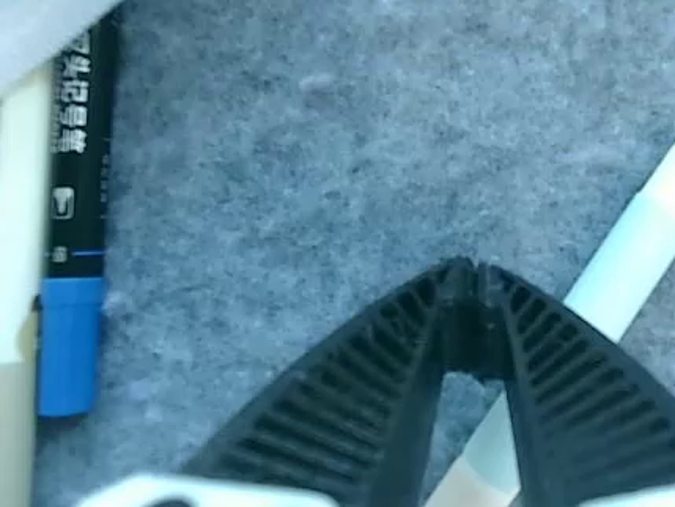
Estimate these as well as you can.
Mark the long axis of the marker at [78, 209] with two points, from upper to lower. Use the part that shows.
[90, 11] and [66, 416]
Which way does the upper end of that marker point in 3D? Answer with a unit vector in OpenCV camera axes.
[0.00, -1.00, -0.04]
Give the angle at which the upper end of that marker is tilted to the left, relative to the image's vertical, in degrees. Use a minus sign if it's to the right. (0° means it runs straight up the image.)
-3
